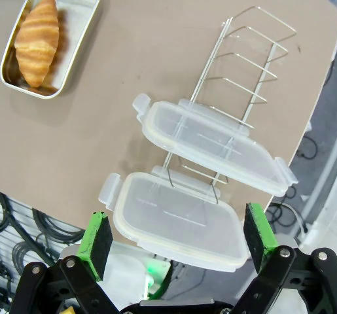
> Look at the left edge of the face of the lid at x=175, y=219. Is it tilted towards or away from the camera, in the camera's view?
towards the camera
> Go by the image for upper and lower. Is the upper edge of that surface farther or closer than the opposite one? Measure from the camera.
farther
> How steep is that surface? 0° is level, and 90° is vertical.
77°
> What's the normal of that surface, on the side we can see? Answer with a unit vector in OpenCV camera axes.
x=0.38, y=-0.84, z=-0.40
